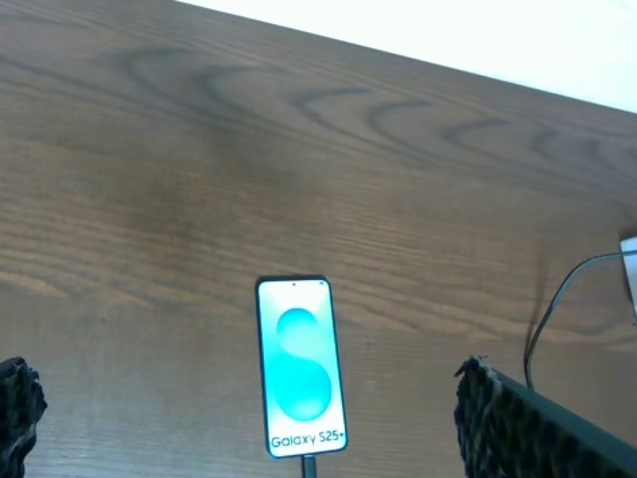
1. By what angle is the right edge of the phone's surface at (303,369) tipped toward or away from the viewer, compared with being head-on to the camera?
away by 19°
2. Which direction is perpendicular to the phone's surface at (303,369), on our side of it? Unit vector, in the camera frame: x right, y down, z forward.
[0.36, -0.29, -0.89]
